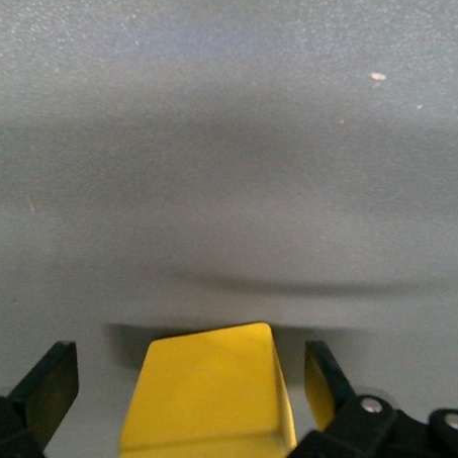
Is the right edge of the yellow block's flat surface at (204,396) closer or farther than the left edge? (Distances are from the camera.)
Closer.
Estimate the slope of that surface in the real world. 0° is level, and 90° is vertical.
88 degrees.
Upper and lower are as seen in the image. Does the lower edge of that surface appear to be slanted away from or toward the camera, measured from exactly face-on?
Toward the camera.
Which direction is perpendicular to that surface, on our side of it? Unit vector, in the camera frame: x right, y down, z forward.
(-0.20, -0.90, -0.38)
